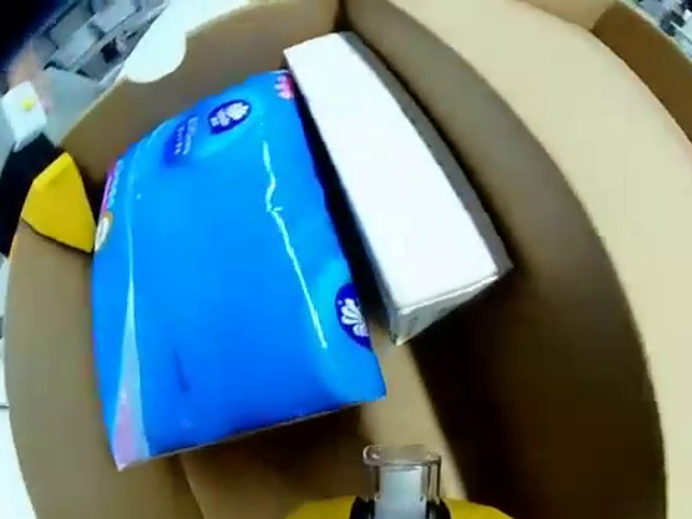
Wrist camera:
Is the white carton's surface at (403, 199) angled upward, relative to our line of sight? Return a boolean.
true
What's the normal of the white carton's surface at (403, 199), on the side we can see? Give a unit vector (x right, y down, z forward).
x=-0.18, y=-0.36, z=-0.92
